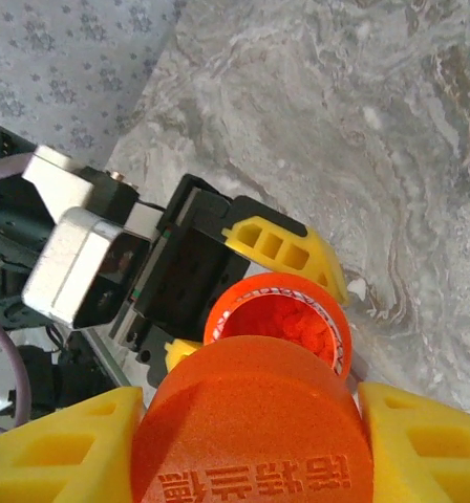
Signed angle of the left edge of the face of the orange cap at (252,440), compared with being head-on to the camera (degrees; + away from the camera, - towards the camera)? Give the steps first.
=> Normal (right, down, forward): x=-0.07, y=0.13, z=-0.99
Result: 2
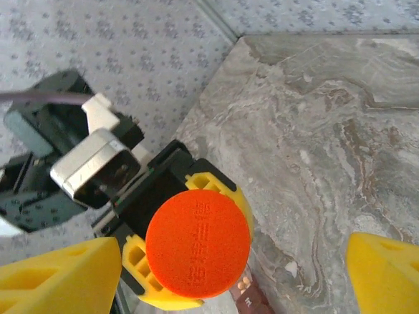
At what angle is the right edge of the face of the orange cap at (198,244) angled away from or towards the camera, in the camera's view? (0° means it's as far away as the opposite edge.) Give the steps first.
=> Normal (right, down, forward): x=-0.02, y=-0.40, z=-0.92
Result: towards by 4 degrees
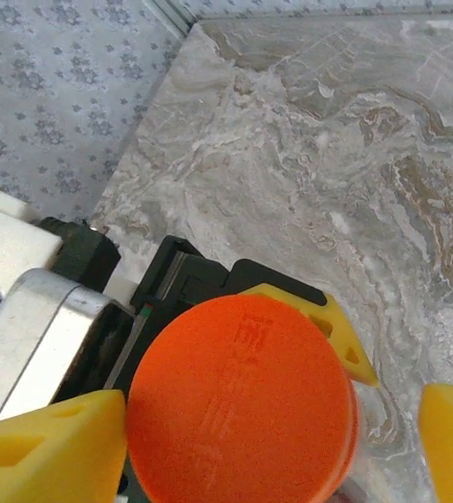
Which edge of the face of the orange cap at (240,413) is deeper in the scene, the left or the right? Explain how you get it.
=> Normal (right, down, forward): x=-0.23, y=-0.42, z=-0.88
Result: left
